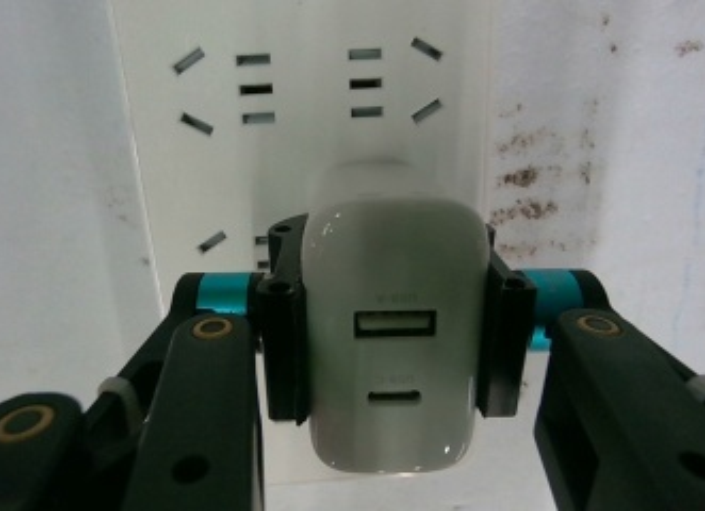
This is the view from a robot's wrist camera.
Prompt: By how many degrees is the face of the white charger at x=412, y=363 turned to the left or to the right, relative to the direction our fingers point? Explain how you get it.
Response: Normal (right, down, forward): x=0.04, y=0.22, z=-0.97
Fingers: x=-0.05, y=-0.31, z=0.95
Result: 0 degrees

